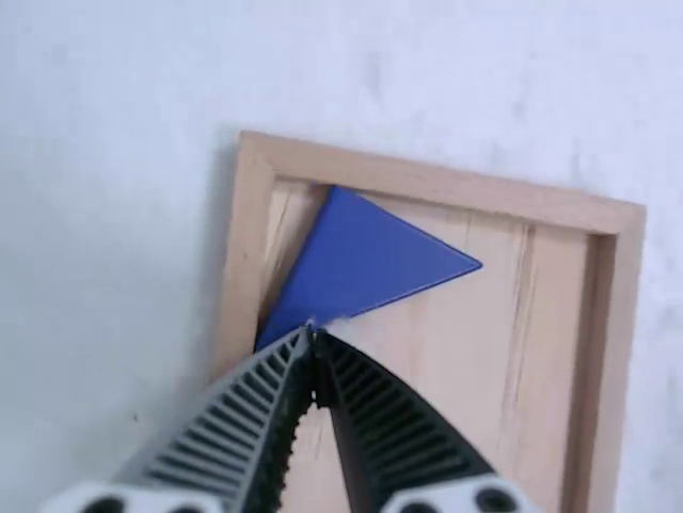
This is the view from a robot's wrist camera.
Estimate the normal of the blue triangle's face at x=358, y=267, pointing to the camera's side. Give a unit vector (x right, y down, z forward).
[0.20, 0.06, -0.98]

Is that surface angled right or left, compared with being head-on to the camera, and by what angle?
right by 13°

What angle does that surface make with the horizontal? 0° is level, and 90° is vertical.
4°

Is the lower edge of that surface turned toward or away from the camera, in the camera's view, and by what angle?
away from the camera by 5°

